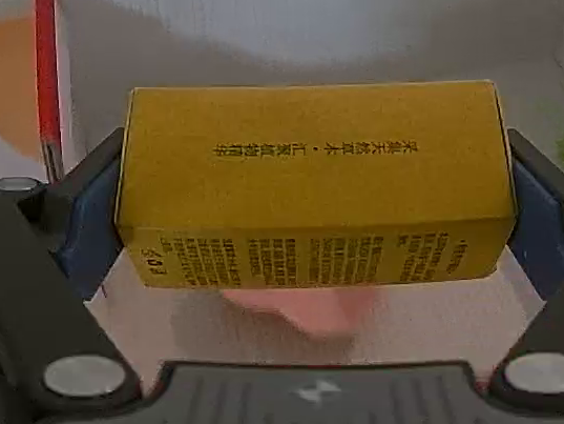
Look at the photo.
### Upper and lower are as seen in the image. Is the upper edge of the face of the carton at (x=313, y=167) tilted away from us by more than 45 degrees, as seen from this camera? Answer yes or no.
No

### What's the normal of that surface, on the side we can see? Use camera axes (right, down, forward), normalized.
(-0.01, -0.42, -0.91)

